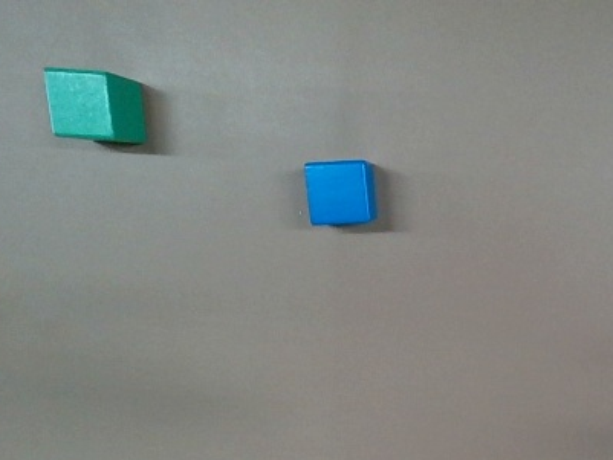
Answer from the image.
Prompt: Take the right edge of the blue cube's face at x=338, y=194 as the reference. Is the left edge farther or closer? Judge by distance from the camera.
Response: farther

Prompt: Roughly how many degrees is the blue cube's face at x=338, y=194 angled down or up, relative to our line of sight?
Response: down by 3 degrees

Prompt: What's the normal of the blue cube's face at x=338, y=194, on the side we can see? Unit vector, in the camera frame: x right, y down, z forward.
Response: x=-0.26, y=0.11, z=-0.96

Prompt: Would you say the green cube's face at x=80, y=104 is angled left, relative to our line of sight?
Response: yes

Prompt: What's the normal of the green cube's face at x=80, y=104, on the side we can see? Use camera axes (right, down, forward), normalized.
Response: x=-0.25, y=0.07, z=-0.97

